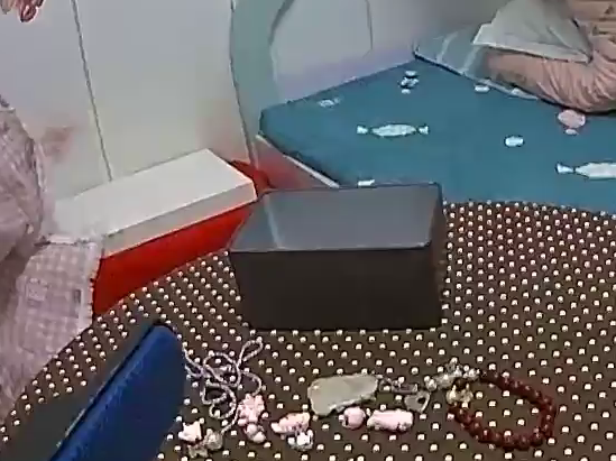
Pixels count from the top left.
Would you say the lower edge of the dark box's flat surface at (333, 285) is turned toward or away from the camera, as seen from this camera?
Away from the camera
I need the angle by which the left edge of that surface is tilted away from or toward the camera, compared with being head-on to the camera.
14 degrees away from the camera
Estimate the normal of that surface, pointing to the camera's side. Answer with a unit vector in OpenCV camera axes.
[-0.24, 0.50, -0.84]
